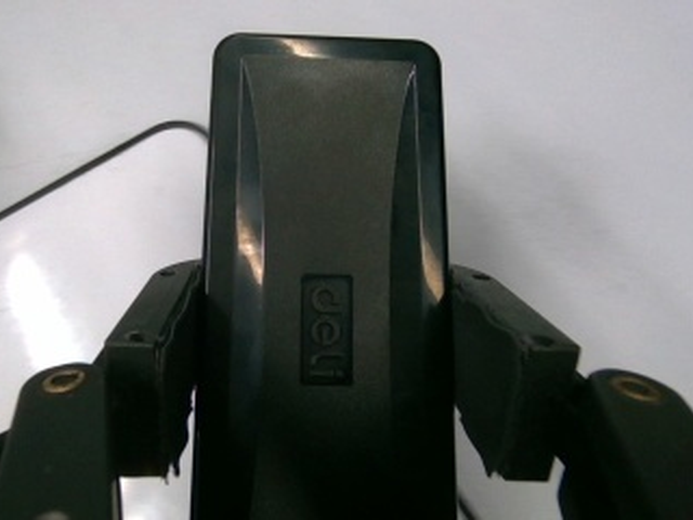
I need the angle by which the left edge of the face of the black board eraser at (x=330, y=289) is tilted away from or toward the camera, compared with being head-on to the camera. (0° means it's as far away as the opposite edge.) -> 7 degrees toward
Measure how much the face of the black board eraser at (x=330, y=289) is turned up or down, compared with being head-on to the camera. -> 6 degrees up
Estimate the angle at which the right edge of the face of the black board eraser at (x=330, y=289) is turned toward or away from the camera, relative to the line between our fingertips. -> 1 degree toward
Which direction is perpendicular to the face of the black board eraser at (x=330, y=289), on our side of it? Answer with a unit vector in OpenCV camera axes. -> (0.16, -0.16, -0.97)
